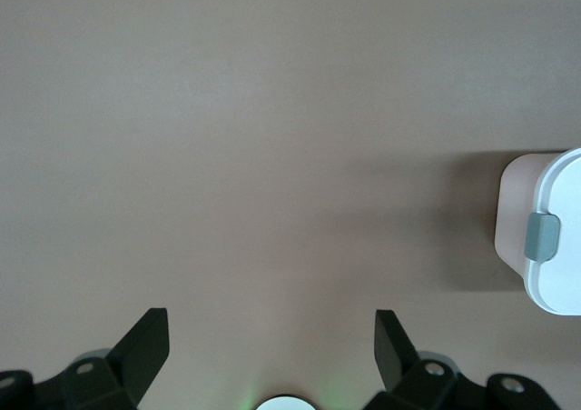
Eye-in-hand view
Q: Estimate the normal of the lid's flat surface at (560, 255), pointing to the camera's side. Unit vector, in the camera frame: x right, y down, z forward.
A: (0.00, 0.25, -0.97)
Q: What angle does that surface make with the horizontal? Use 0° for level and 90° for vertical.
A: 1 deg.
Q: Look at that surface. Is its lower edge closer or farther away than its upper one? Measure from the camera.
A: Farther away.
